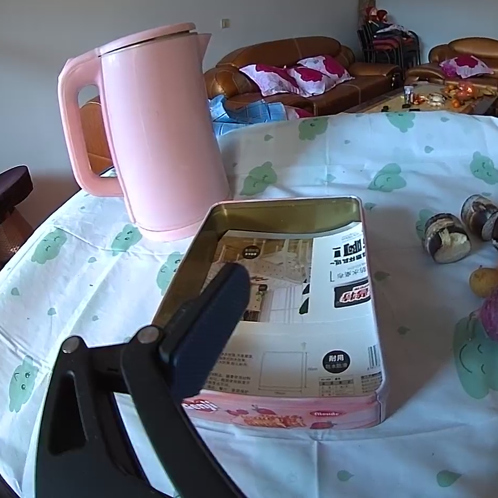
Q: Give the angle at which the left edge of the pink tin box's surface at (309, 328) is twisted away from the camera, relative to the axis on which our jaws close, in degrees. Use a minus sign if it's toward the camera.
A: 2
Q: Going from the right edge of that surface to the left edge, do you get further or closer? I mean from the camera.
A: further
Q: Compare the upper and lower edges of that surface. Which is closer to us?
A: lower
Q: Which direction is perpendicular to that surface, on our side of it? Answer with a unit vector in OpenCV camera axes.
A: (-0.25, -0.76, -0.60)
